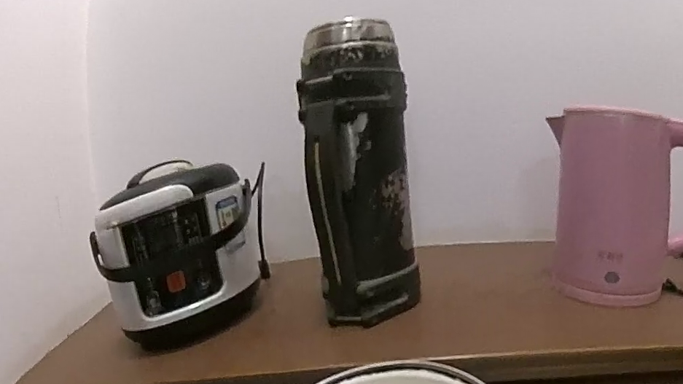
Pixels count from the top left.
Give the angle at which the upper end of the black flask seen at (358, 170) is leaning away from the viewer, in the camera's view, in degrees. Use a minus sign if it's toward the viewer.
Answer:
-4
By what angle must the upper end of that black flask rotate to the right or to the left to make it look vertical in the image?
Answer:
Turn it 5° to the right
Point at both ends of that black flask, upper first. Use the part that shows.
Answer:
(350, 18) and (376, 325)
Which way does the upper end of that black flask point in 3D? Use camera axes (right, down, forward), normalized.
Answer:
(-0.13, -0.99, -0.10)
